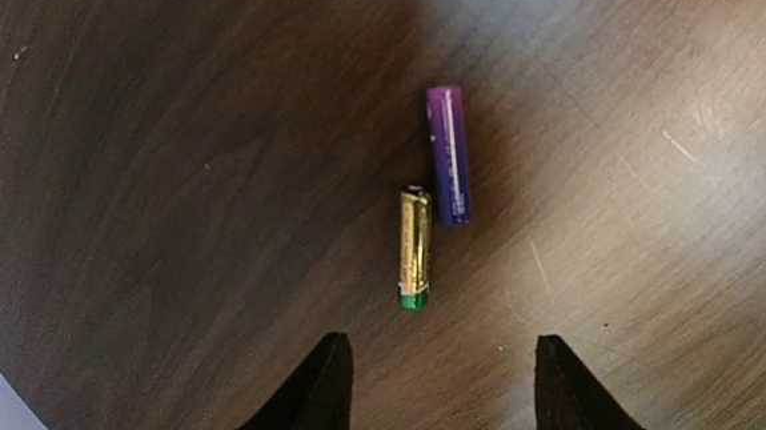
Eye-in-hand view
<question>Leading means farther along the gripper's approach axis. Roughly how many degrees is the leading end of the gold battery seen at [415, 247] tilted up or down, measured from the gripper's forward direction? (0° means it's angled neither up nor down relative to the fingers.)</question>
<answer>Up by 74 deg.</answer>
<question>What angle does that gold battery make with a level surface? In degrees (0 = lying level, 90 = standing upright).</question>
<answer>0 deg.</answer>
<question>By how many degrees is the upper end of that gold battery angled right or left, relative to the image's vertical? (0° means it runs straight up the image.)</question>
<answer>Right by 2 deg.</answer>
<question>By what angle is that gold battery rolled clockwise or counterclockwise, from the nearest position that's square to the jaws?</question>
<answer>Clockwise by 3 deg.</answer>
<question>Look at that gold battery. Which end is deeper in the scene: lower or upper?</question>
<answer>Lower.</answer>
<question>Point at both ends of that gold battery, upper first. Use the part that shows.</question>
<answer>[417, 185] and [413, 309]</answer>
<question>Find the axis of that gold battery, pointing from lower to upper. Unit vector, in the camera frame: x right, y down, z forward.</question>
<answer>(0.01, -0.94, -0.34)</answer>
